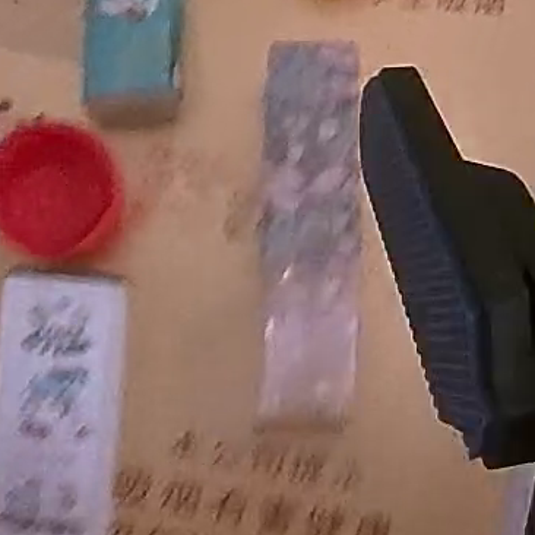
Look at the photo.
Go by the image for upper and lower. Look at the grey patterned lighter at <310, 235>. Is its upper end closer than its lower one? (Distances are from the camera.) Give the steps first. Ends: upper <310, 40>; lower <306, 429>
Axis, lower to upper (right, down, forward): [0.02, -0.98, 0.19]
Result: no
